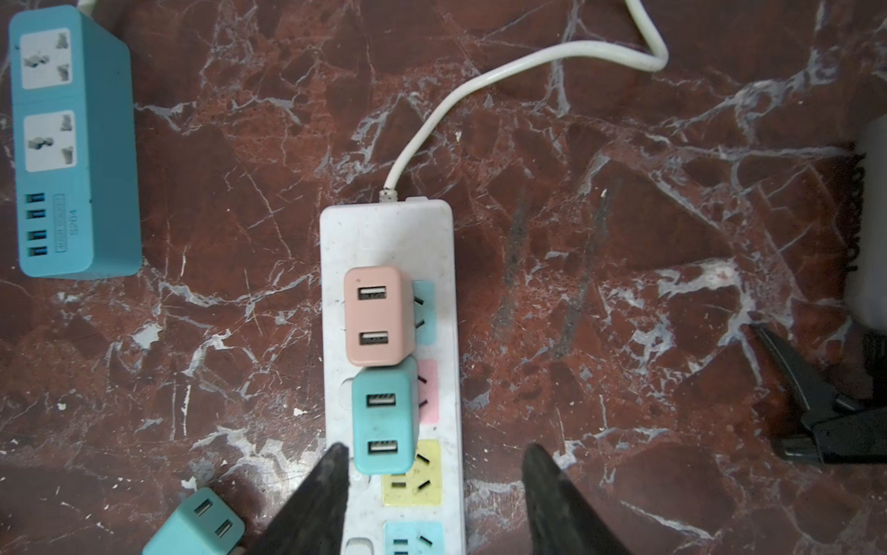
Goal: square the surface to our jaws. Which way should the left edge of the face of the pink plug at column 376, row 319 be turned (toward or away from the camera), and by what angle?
Turn it toward the camera by 4°.

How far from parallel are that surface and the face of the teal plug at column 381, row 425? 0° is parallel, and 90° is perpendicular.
2°.

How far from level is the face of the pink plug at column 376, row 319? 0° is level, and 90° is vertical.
2°.

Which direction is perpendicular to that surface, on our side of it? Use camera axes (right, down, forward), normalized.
(-0.02, -0.08, -1.00)

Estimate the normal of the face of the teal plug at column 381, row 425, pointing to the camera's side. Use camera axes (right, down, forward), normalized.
(0.03, -0.07, -1.00)

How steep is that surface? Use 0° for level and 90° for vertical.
3°.

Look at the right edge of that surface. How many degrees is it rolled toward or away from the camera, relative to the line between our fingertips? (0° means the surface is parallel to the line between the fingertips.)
Toward the camera by 1°.

